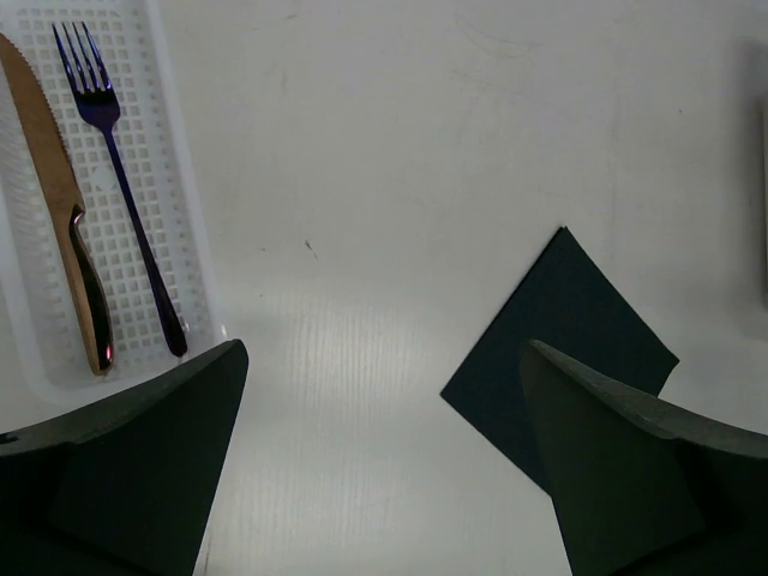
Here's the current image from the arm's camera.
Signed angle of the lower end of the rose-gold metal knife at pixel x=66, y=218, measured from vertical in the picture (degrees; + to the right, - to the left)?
16
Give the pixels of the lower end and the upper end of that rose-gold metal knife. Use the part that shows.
x=108, y=372 and x=13, y=35
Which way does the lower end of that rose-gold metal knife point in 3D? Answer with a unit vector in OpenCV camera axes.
[0.25, 0.97, 0.01]
